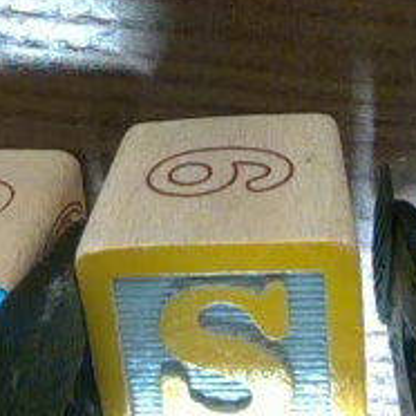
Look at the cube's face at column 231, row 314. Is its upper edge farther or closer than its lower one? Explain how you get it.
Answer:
Normal (right, down, forward): [-0.06, 0.49, -0.87]
Result: closer
